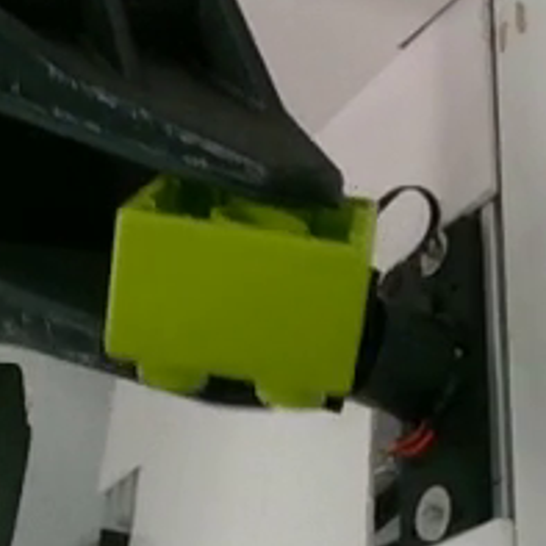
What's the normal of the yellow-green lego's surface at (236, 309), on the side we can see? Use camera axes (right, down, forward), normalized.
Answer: [-0.07, 0.22, -0.97]
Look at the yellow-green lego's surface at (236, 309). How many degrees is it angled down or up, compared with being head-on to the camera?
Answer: 15° down
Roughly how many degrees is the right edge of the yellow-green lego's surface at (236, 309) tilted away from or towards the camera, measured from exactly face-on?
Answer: 6° towards the camera
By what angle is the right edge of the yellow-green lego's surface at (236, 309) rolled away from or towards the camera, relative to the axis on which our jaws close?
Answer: 0°
